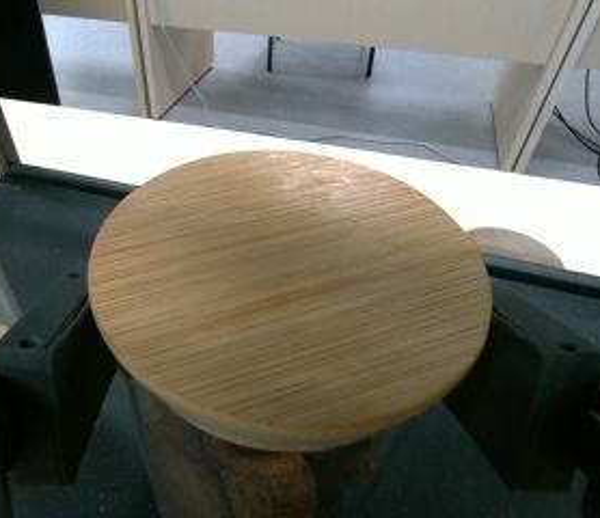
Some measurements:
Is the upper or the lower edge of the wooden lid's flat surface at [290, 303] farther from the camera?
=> The upper edge.
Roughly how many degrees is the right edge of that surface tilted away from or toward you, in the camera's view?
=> Away from me by 9 deg.
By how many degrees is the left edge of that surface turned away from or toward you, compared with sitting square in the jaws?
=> Toward me by 1 deg.
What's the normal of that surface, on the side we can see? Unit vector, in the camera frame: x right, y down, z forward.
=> [0.13, -0.68, -0.72]
